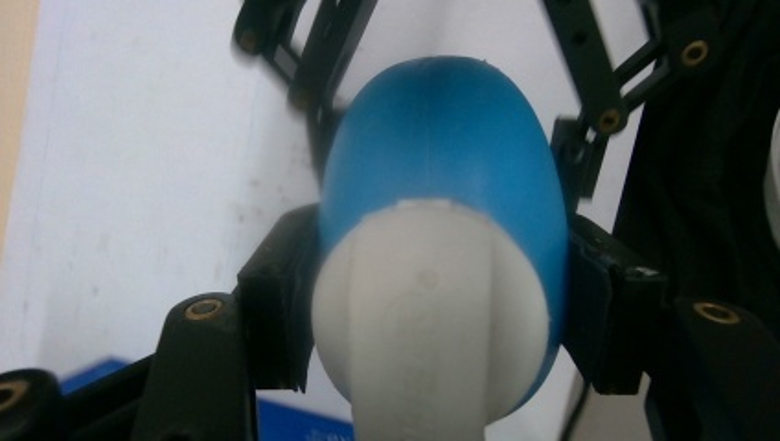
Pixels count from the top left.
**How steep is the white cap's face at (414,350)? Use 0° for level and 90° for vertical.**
1 deg.

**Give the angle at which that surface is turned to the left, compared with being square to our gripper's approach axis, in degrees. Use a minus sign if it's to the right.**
6

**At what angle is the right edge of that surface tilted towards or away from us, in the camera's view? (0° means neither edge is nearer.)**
Towards by 3 deg.

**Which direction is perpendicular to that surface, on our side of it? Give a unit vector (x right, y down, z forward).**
(-0.10, 0.04, -0.99)

